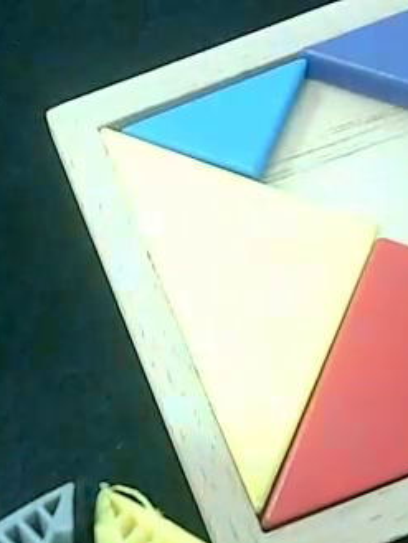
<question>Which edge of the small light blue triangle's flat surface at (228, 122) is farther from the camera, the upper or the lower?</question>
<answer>Upper</answer>
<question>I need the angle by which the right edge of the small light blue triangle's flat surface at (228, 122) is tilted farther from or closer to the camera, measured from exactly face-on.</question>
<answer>4 degrees farther</answer>
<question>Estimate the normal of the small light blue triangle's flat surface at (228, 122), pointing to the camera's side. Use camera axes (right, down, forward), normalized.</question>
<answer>[0.03, -0.43, -0.90]</answer>
